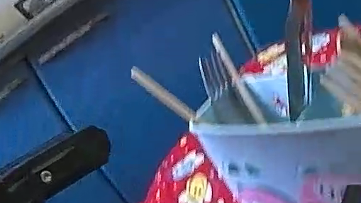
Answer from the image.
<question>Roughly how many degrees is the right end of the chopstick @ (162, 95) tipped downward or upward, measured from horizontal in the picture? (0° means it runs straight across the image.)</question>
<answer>Downward by 38 degrees</answer>
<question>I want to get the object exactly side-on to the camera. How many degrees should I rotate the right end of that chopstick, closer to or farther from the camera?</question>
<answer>Turn it closer to the camera by 5 degrees</answer>
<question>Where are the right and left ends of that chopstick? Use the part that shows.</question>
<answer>(194, 119) and (130, 69)</answer>
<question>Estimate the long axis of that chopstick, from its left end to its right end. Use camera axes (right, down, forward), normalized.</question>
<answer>(0.80, 0.58, 0.13)</answer>
